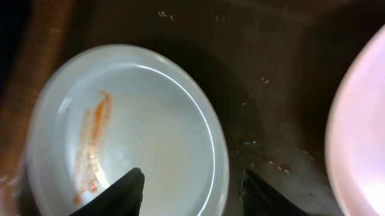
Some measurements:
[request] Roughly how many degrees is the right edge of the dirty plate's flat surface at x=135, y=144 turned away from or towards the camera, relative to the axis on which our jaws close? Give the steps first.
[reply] Normal (right, down, forward): (-0.28, 0.03, -0.96)
Line between the fingertips: (1.00, 0.01, 0.00)
Result: 17 deg towards the camera.
